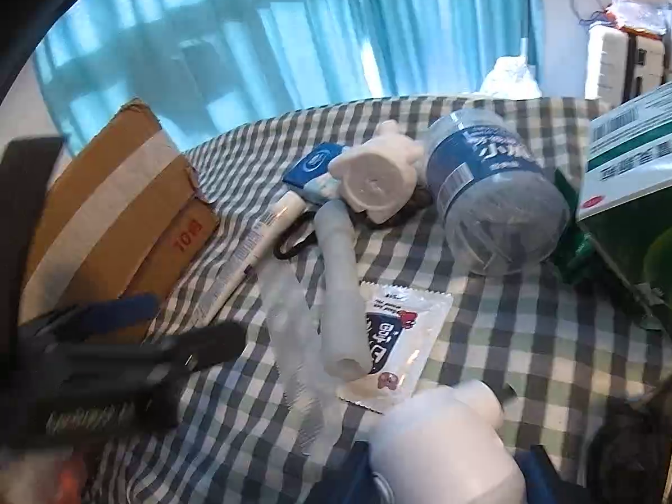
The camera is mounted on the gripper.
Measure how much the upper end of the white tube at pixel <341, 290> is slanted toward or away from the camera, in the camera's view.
50 degrees away

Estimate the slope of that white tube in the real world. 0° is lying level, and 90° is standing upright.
2 degrees

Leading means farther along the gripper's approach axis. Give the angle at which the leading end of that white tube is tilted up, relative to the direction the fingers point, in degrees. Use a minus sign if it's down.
43

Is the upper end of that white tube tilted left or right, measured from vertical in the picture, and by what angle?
6 degrees left

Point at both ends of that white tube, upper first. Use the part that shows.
<334, 199> and <352, 380>

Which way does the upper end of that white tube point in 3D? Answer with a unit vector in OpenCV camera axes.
x=-0.06, y=-0.61, z=0.79

